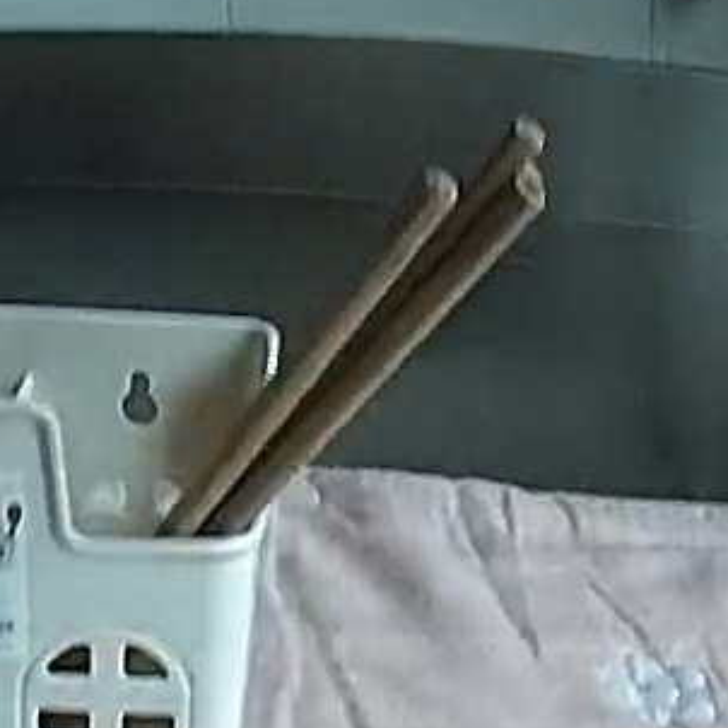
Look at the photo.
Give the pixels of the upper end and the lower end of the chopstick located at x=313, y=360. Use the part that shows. x=455, y=181 and x=167, y=538
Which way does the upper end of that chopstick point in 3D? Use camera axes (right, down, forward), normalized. x=0.54, y=-0.61, z=-0.58
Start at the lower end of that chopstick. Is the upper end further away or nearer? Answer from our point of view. nearer
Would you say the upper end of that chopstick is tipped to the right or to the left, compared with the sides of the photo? right
